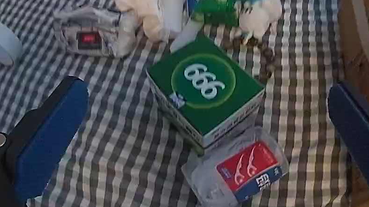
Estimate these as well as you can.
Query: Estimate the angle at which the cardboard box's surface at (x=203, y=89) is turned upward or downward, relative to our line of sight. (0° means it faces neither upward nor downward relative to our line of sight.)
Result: Up by 30 deg
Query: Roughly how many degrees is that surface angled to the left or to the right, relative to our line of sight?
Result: Left by 1 deg
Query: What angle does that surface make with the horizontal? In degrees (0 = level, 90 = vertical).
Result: 6 deg
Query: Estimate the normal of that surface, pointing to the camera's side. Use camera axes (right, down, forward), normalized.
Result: (-0.07, -0.45, -0.89)
